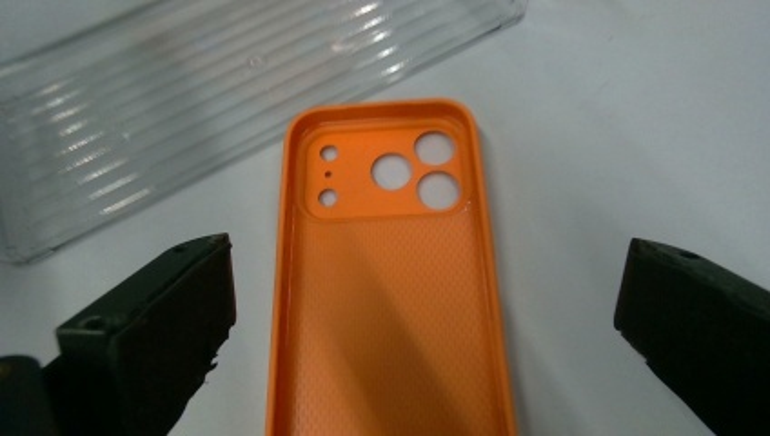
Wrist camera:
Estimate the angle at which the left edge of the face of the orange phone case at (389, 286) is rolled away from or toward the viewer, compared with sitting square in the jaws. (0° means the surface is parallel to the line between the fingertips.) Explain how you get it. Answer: Normal (right, down, forward): (-0.08, -0.39, -0.92)
Line between the fingertips: (1.00, 0.01, 0.01)
Result: Away from the viewer by 5°
